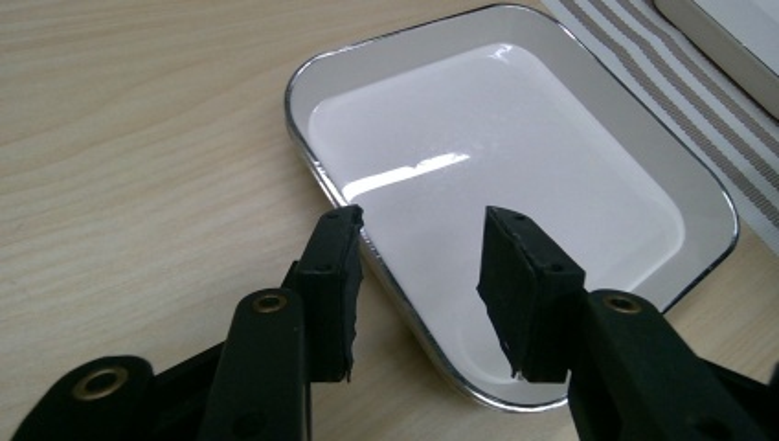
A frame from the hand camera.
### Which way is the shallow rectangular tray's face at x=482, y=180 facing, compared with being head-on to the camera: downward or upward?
upward

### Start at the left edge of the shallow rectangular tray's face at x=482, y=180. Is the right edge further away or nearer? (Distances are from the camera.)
further away

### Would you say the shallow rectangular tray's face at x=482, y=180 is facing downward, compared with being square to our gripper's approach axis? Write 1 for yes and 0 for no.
0

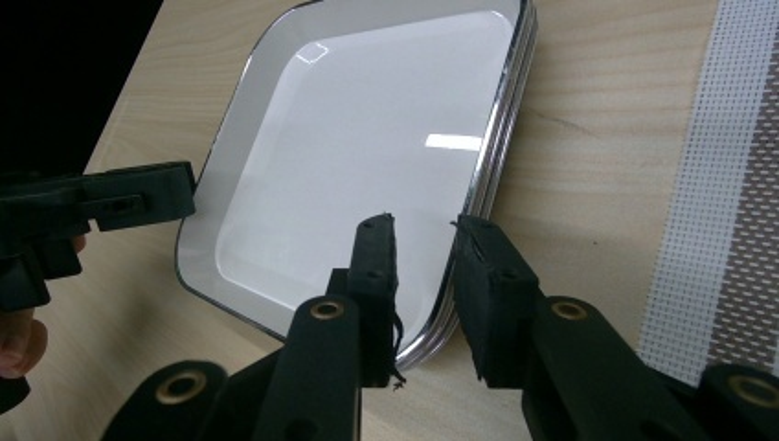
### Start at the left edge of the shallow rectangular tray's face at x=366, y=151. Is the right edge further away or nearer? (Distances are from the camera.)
nearer

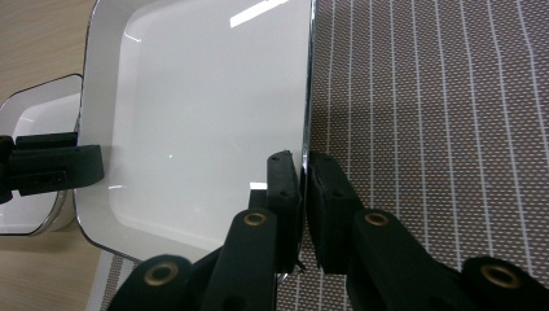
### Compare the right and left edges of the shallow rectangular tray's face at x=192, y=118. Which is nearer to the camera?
the right edge

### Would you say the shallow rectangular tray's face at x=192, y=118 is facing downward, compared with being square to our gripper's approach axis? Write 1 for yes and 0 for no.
0

